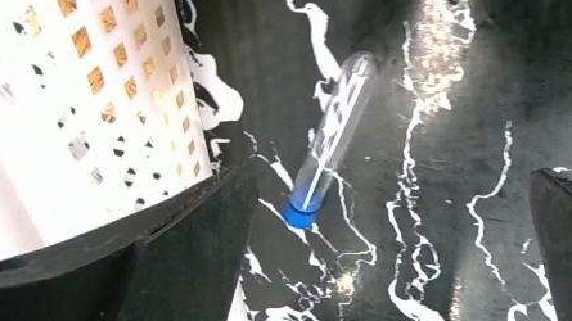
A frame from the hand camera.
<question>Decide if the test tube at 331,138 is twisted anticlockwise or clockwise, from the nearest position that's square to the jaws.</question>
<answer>Clockwise</answer>
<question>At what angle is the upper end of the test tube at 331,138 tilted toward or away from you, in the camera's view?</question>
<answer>40 deg toward</answer>
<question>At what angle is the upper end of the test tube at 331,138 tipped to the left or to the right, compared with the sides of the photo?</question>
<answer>23 deg right</answer>
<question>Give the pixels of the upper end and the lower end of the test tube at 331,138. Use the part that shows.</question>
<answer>367,53 and 294,226</answer>
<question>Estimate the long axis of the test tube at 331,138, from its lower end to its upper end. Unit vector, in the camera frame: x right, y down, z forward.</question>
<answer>(0.25, -0.70, -0.67)</answer>
